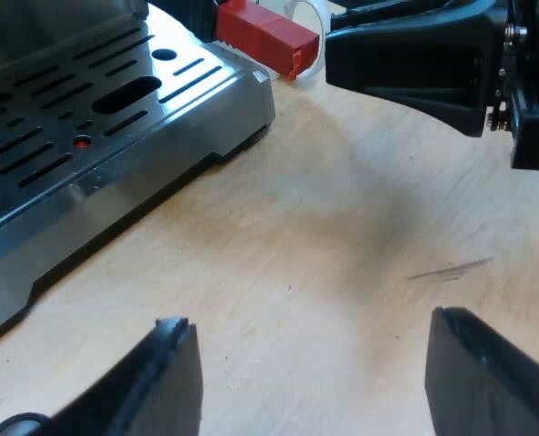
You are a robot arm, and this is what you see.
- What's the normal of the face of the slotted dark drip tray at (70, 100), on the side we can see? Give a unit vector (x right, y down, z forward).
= x=0.11, y=-0.70, z=-0.70
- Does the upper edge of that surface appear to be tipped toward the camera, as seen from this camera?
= no
